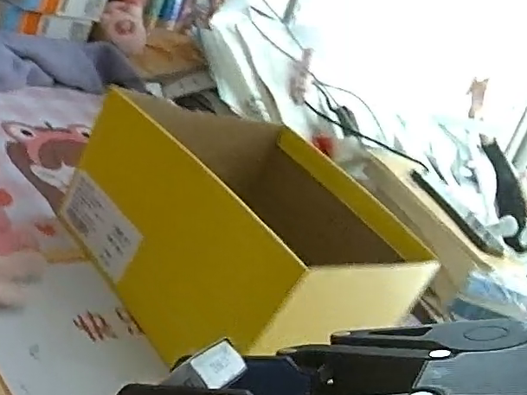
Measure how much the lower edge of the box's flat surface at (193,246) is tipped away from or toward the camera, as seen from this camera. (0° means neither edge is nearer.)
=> 1° toward.
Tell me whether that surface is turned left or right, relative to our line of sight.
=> Left.
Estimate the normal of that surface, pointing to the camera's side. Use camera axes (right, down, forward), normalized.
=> [-0.58, -0.06, -0.81]
